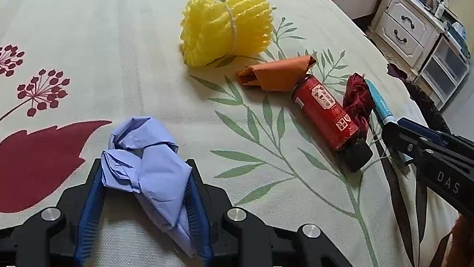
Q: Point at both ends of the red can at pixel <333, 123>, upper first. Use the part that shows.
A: <299, 82> and <363, 165>
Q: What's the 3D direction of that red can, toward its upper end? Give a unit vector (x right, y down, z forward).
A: x=-0.58, y=-0.78, z=0.24
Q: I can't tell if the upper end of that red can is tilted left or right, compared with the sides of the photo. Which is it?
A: Left
